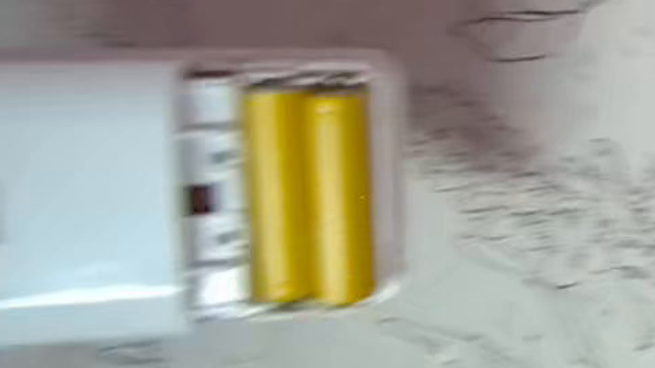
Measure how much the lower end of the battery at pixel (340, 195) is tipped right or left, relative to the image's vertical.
3 deg right
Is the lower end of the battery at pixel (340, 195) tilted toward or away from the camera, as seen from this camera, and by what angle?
16 deg away
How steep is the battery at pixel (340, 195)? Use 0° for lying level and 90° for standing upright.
12 deg
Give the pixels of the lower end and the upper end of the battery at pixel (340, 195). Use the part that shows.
(346, 306) and (335, 87)
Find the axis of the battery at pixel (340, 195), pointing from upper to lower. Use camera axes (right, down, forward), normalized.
x=0.08, y=0.96, z=0.27
